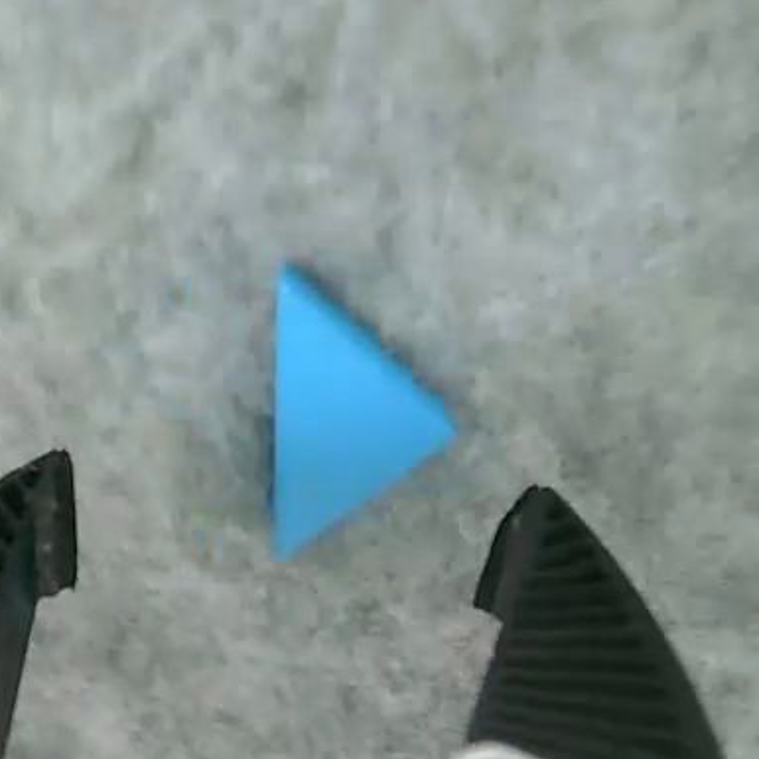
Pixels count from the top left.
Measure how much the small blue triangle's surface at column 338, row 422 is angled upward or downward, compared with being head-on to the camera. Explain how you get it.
Normal (right, down, forward): x=0.08, y=0.50, z=-0.86
Result: downward by 33°

